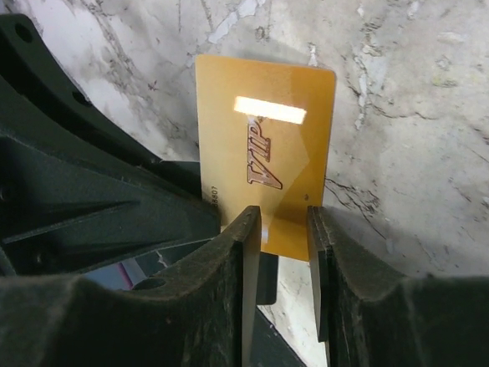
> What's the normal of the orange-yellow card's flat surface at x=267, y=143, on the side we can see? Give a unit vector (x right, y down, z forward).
[-0.40, 0.41, -0.82]
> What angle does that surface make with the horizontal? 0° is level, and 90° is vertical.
29°
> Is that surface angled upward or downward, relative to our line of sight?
downward
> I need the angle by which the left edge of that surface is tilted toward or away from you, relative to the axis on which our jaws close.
away from me by 16°
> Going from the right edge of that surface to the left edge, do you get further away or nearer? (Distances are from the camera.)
further away
